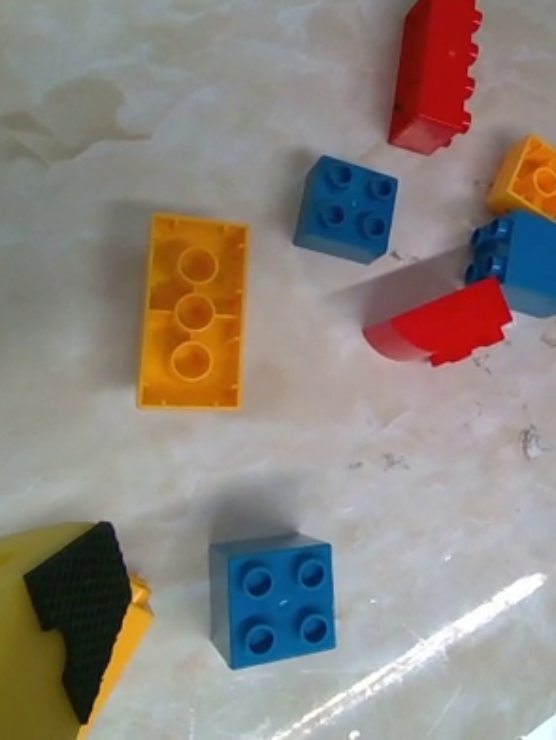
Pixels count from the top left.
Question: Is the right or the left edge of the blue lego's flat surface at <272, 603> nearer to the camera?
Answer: left

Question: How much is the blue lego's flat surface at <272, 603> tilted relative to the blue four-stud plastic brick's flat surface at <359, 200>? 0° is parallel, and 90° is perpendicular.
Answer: 3 degrees

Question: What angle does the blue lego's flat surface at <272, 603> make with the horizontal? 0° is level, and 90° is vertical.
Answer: 2 degrees

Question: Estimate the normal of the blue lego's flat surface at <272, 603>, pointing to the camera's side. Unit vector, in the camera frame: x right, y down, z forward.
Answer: x=0.21, y=-0.12, z=-0.97

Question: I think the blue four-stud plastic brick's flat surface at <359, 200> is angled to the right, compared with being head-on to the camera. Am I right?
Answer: yes

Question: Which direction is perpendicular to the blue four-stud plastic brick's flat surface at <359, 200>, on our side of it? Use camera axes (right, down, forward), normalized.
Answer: x=0.22, y=-0.07, z=-0.97

